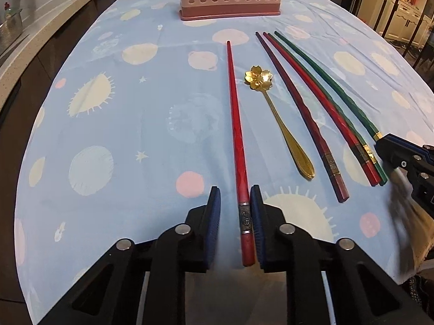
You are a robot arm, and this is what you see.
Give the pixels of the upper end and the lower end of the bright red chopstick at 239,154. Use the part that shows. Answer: 228,41 and 249,266
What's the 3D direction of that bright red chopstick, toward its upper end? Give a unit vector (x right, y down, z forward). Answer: x=-0.02, y=-0.89, z=0.46
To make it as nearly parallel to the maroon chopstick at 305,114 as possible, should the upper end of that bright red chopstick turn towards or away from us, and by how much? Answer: Turn it towards us by 1 deg
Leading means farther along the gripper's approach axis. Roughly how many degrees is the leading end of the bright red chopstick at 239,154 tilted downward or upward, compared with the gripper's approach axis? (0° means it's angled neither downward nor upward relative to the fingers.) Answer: Upward by 41 deg
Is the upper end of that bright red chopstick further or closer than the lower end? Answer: Further
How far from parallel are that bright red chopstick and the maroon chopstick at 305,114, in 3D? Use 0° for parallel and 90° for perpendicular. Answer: 8 deg
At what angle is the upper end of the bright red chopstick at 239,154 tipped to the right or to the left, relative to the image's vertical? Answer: To the left by 5 deg
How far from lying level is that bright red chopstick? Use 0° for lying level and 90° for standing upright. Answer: 1 deg
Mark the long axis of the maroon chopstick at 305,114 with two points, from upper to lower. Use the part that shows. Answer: 255,32 and 344,201
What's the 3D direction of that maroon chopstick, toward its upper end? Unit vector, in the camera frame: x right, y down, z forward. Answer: x=-0.16, y=-0.88, z=0.46
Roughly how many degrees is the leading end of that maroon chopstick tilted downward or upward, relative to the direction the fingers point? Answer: Upward by 41 deg
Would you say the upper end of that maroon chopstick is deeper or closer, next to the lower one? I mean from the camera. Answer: Deeper
